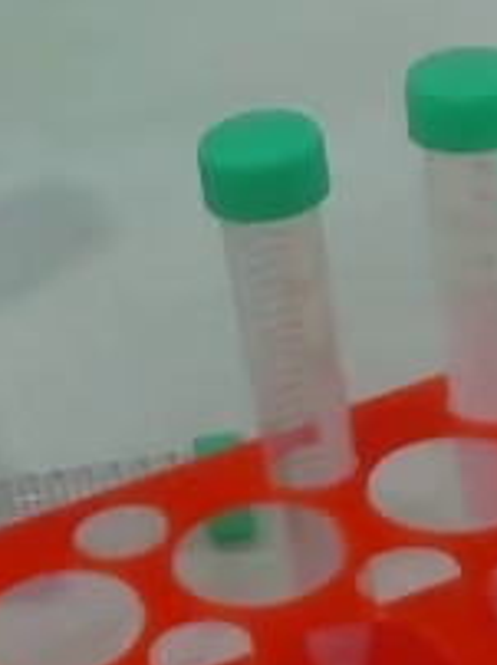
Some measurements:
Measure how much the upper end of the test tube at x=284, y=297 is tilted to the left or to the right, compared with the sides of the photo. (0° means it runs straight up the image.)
10 degrees left.
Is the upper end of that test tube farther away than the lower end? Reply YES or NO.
NO
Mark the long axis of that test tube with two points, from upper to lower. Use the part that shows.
x=251, y=113 and x=319, y=486
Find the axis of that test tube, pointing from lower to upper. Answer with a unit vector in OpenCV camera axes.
(-0.14, -0.75, -0.64)
